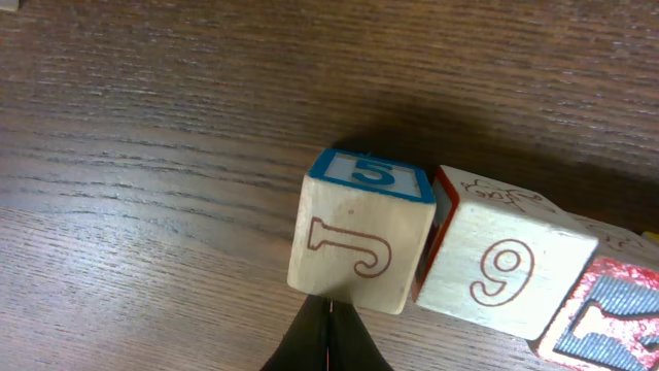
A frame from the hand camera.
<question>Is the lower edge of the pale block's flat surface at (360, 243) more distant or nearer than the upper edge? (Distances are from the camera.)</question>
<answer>More distant</answer>
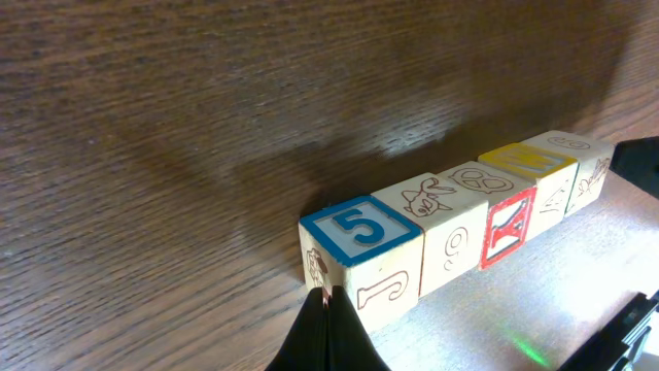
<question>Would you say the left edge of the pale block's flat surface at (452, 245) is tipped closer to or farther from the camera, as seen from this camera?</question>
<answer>Closer</answer>
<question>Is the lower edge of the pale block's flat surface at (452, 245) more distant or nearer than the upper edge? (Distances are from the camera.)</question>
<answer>More distant</answer>
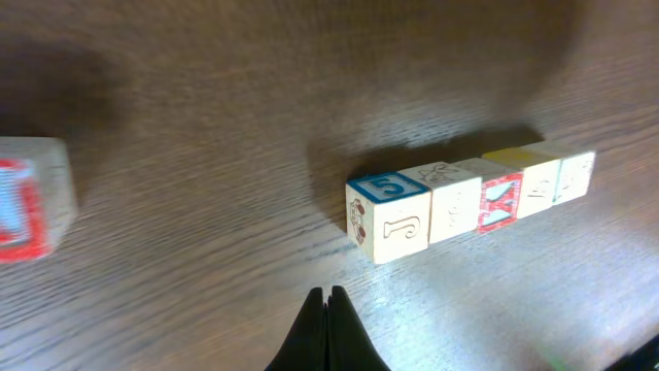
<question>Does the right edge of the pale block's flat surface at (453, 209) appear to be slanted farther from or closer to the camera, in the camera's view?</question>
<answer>Farther</answer>
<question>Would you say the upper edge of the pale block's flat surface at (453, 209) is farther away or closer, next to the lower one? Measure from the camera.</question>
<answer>Closer</answer>
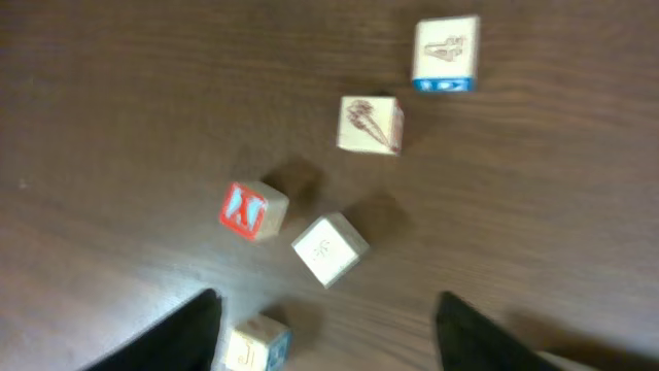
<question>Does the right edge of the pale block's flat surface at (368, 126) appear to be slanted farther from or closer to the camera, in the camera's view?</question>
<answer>Closer</answer>
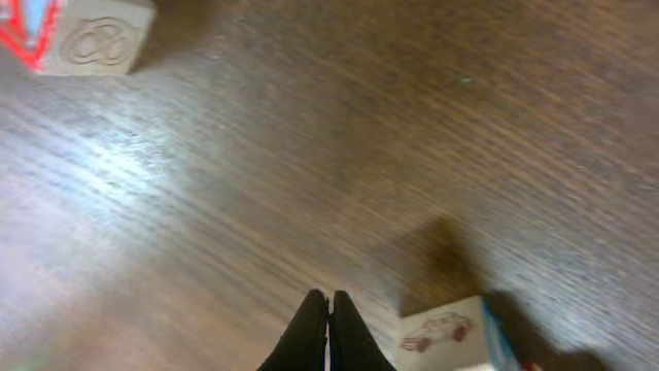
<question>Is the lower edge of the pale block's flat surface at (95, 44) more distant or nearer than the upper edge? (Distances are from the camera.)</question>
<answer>More distant</answer>
